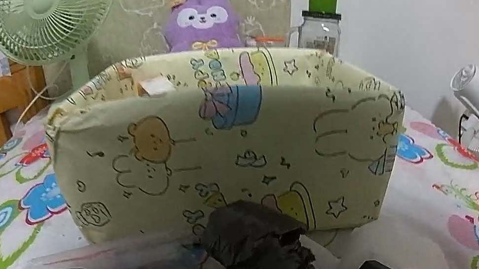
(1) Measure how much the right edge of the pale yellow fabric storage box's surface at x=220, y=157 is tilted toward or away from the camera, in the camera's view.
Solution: 4° away
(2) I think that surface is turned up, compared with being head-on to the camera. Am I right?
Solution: no
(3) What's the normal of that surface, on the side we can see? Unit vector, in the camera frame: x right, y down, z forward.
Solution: (0.11, 0.41, -0.90)
